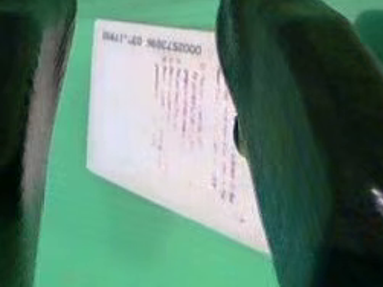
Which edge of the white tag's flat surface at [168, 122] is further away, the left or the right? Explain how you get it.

Normal (right, down, forward): (-0.69, 0.10, -0.71)
Result: Left.

